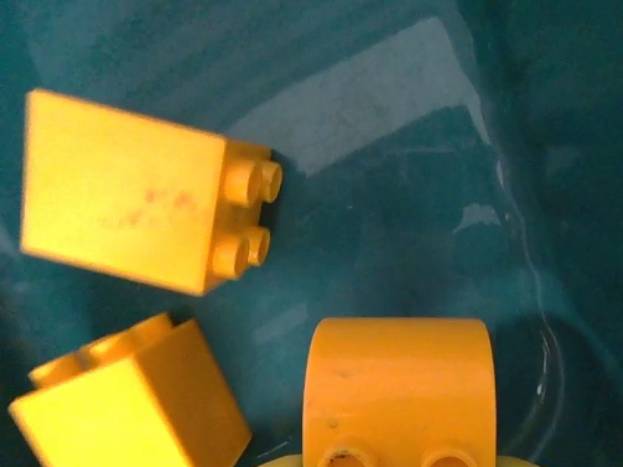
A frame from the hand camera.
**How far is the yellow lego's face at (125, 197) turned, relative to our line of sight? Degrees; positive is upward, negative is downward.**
-4

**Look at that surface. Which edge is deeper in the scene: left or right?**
left

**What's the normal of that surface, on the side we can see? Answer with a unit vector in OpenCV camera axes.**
(-0.18, 0.11, -0.98)

